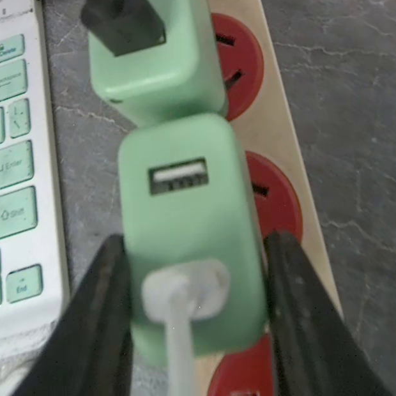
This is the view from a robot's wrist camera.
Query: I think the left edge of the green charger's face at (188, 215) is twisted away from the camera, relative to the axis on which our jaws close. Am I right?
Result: Yes.
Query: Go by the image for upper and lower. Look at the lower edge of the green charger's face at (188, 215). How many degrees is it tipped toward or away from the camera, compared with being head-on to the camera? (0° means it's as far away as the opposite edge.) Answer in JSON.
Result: {"direction": "toward", "degrees": 3}
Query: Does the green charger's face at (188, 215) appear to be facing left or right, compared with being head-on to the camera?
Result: Left.
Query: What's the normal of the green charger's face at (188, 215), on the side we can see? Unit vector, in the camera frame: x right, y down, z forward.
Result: [-0.15, -0.09, -0.99]
